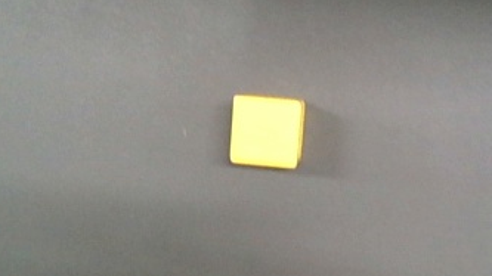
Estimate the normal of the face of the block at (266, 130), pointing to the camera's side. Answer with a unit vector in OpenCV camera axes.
x=-0.14, y=0.02, z=-0.99
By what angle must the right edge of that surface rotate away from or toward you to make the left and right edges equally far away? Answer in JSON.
{"turn": "away", "degrees": 6}
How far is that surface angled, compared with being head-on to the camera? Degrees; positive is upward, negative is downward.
0
